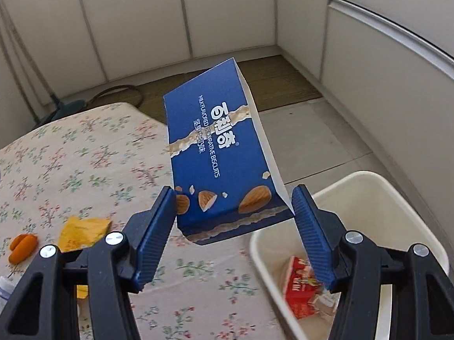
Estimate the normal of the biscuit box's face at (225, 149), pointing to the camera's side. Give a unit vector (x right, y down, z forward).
x=-0.45, y=-0.25, z=-0.86
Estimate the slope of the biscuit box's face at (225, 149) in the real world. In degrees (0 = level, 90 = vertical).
30 degrees
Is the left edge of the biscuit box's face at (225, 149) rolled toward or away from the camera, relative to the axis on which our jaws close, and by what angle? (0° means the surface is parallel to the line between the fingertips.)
away from the camera by 25 degrees
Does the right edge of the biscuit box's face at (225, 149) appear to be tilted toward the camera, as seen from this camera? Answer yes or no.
yes
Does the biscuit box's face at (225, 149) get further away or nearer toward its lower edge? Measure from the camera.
nearer
